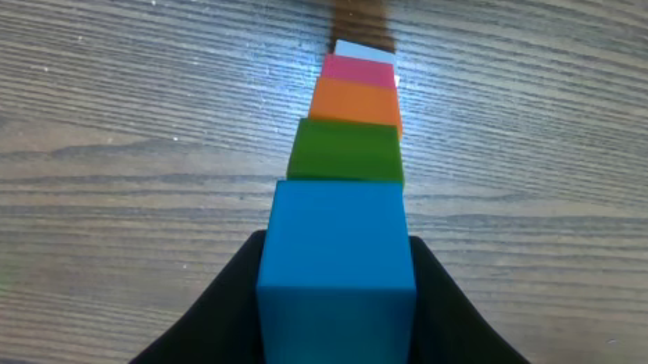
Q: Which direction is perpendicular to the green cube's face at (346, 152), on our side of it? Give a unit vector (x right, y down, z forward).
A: (0.04, -0.80, -0.60)
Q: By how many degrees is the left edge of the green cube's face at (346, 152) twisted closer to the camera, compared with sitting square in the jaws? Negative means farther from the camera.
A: 2
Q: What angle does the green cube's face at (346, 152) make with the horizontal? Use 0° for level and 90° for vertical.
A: 88°
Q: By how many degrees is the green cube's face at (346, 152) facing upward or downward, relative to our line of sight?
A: 57° upward
